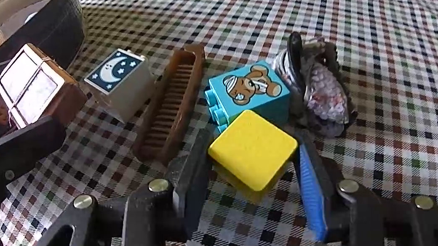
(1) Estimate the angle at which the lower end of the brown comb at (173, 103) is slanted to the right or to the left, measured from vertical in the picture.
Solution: 19° left
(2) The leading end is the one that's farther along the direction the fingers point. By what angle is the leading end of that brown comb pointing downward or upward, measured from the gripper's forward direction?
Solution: 30° up
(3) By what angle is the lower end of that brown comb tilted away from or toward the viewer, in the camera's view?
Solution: 36° toward
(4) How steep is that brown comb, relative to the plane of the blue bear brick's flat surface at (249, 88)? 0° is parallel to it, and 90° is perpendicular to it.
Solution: 1°
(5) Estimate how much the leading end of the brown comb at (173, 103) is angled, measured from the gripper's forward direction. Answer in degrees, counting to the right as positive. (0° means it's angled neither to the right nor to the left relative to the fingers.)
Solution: 6
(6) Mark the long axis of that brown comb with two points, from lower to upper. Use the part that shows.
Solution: (152, 165) and (196, 42)
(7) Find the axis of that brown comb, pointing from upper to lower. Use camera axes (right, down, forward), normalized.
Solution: [-0.17, 0.83, -0.53]
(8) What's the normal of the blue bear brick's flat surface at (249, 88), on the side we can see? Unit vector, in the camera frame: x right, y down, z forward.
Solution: [-0.13, -0.57, -0.81]
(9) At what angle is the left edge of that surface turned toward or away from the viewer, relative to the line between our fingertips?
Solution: 2° away
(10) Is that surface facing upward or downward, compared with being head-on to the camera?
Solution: up
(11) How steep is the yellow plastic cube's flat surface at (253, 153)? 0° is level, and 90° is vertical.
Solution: 6°
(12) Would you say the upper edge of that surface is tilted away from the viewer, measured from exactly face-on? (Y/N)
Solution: Y
